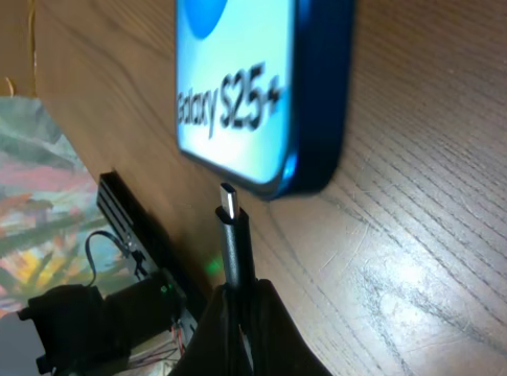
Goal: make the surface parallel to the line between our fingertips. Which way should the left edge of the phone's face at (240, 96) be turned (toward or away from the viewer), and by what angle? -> turn it toward the viewer by 69 degrees
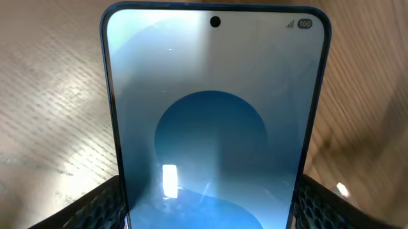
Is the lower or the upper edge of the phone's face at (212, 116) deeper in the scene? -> lower
